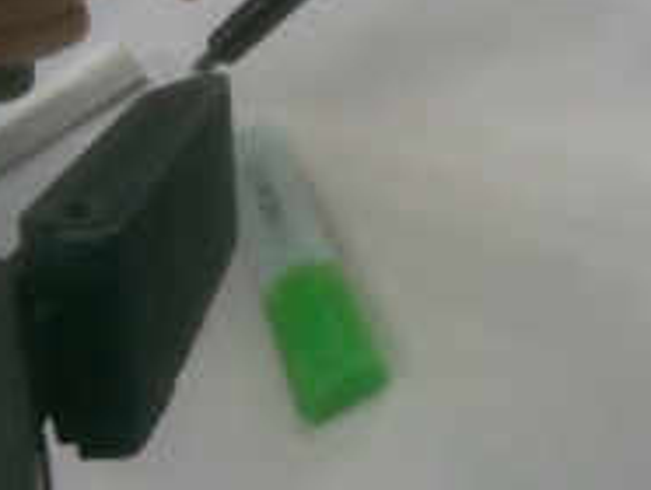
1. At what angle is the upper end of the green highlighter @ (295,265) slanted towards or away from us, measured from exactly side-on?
47 deg away from us
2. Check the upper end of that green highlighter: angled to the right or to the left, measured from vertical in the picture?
to the left
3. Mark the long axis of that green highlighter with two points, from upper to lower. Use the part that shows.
(247,128) and (346,410)
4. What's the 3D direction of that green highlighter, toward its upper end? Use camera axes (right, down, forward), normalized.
[-0.27, -0.65, 0.71]
